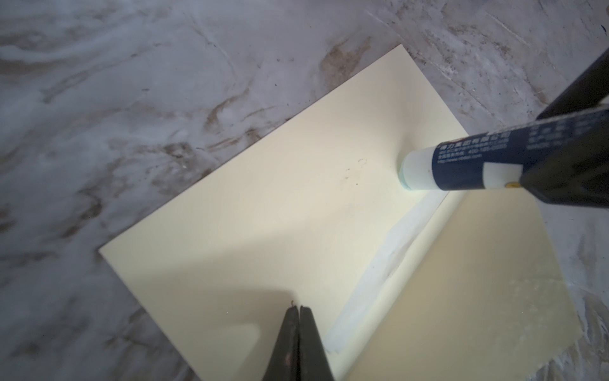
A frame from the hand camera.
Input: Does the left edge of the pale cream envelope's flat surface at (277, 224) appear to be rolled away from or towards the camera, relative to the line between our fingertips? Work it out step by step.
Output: Normal (right, down, forward): (0.32, -0.26, -0.91)
Line between the fingertips: (1.00, 0.00, 0.03)
Result: Towards.
